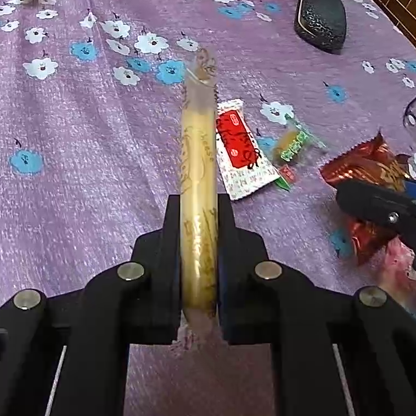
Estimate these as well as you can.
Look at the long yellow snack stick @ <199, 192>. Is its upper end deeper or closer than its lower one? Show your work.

Ends: upper <200, 49>; lower <198, 334>
Axis, lower to upper (right, down, forward): x=0.00, y=-0.98, z=0.21
Result: deeper

